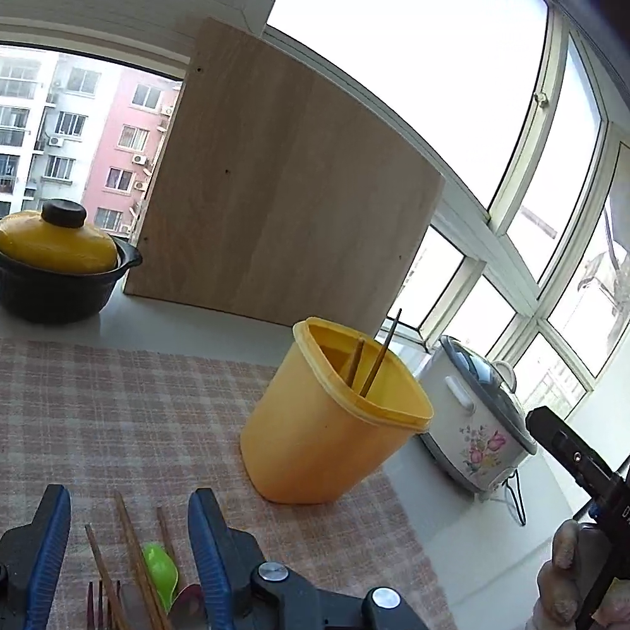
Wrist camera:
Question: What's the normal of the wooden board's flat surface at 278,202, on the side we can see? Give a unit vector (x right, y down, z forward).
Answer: x=0.57, y=0.48, z=-0.67

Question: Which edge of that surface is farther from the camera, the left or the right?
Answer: the right edge

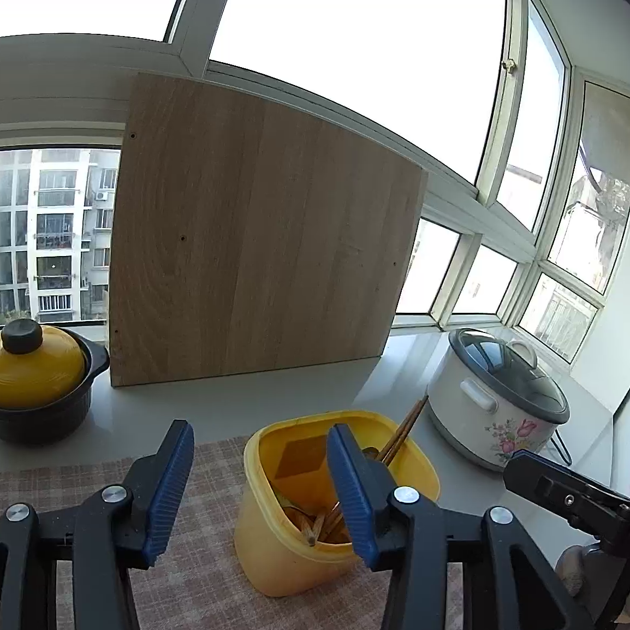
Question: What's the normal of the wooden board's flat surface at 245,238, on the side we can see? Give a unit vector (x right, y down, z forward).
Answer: x=0.60, y=0.37, z=-0.71

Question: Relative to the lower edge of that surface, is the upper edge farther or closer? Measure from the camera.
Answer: closer

